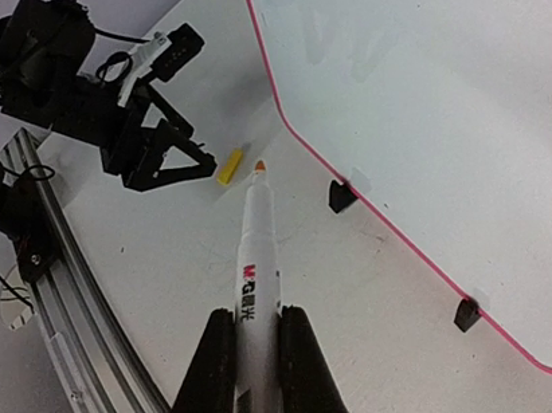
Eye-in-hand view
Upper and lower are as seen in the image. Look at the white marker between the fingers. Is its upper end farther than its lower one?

Yes

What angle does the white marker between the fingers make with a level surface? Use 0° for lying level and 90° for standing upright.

21 deg

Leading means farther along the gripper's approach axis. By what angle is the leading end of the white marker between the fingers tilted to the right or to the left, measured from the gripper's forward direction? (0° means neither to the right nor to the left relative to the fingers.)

1 deg right

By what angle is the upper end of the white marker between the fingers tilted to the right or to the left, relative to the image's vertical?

2 deg right

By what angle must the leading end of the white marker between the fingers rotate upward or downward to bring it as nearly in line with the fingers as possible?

Turn it 1 deg up

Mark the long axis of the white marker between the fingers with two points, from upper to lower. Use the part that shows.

(262,161) and (255,412)

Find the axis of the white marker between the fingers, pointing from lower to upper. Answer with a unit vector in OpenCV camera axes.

x=-0.01, y=-0.64, z=0.77

